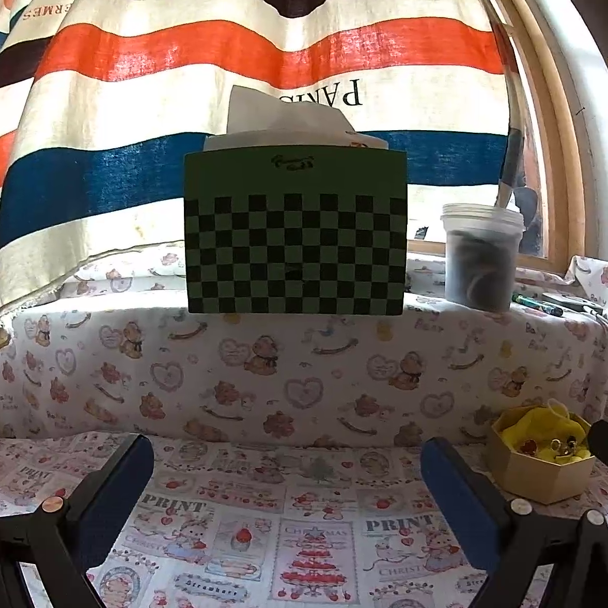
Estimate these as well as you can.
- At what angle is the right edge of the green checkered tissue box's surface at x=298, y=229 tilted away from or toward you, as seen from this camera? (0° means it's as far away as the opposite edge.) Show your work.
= Normal (right, down, forward): [-0.01, 0.22, -0.98]
Result: toward me by 1 degree
